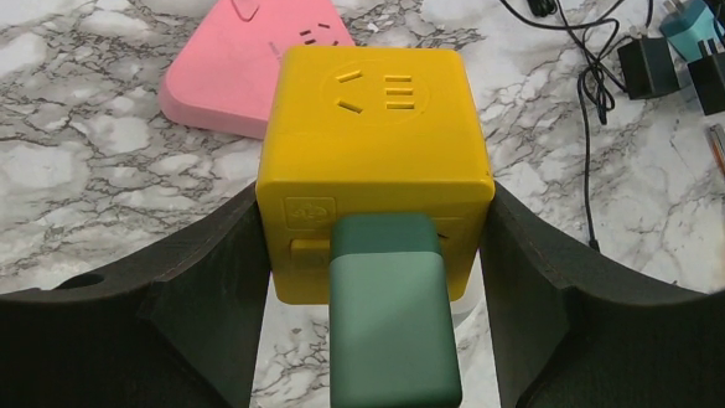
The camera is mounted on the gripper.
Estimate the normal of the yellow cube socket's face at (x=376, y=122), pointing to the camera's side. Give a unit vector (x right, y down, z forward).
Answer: x=0.01, y=-0.60, z=-0.80
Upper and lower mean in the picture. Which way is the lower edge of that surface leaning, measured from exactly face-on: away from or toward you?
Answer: Toward me
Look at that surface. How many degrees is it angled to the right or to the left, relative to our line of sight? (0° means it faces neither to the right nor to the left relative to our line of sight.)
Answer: To the right by 3 degrees
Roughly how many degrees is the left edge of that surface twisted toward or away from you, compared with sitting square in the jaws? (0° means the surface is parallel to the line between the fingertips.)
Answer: Toward me by 4 degrees
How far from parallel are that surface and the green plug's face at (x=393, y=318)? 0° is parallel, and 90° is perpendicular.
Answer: 2 degrees
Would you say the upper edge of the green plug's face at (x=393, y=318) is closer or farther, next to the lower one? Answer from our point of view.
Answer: Farther
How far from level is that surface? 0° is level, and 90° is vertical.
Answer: 34 degrees
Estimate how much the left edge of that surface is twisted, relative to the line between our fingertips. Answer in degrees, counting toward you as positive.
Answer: 5
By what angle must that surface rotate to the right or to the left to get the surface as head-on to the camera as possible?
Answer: Turn it to the left by 4 degrees
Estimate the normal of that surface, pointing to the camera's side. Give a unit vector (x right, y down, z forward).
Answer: x=0.02, y=-0.58, z=-0.81
